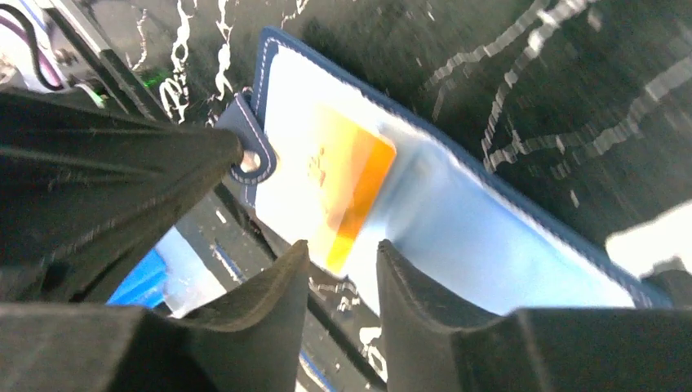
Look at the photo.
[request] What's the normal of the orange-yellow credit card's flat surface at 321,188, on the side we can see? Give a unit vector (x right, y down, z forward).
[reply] (-0.56, 0.46, -0.69)
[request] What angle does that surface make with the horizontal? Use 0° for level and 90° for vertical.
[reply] 5 deg
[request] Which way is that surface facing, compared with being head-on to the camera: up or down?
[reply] Down
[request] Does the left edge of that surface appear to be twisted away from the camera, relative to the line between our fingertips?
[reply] Yes
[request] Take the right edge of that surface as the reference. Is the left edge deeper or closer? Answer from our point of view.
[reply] Deeper
